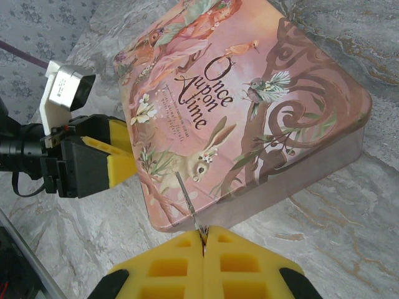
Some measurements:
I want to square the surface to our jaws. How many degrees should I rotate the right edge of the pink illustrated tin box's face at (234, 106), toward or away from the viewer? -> turn it away from the viewer by 27 degrees
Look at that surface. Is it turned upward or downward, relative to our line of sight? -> upward
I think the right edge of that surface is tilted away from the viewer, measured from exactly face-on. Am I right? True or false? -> false
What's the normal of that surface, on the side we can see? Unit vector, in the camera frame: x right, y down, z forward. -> (-0.47, -0.36, -0.81)
